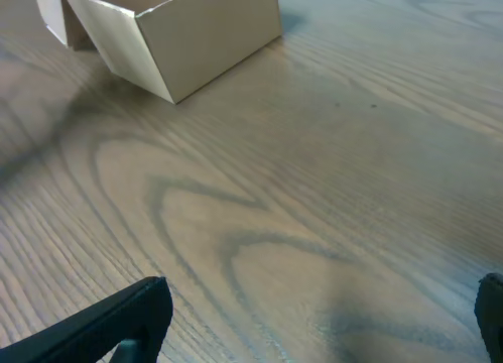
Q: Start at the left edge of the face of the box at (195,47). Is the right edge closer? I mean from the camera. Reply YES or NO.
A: NO
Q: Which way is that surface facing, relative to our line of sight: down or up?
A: Down
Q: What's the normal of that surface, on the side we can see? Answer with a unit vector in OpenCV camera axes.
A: (0.72, 0.45, -0.52)
